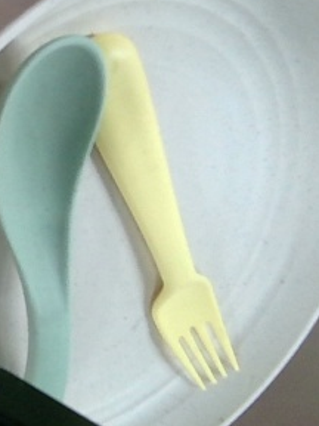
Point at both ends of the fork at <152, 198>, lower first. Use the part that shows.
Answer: <209, 387> and <101, 32>
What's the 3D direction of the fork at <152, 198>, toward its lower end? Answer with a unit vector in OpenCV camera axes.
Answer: [0.19, 0.76, 0.62]
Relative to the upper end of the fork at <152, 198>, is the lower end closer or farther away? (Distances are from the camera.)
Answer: farther away
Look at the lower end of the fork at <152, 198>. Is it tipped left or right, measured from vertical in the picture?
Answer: right
